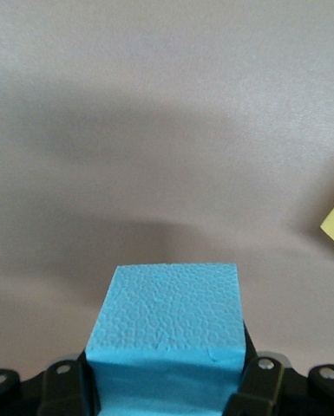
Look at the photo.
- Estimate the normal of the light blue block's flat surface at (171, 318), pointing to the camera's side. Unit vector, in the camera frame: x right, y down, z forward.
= (-0.05, -0.93, -0.36)
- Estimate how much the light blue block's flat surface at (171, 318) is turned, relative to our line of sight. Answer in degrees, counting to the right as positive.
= -5
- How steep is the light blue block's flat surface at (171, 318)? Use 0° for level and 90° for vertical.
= 83 deg
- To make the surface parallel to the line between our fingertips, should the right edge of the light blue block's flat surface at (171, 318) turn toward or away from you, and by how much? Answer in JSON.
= {"turn": "away", "degrees": 1}
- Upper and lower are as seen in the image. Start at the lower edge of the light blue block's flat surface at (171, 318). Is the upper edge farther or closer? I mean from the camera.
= Farther
